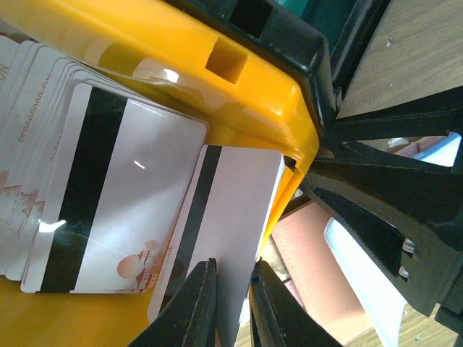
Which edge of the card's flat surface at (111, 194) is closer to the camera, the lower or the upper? Upper
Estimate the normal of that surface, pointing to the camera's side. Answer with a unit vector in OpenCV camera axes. (0.37, 0.27, -0.89)
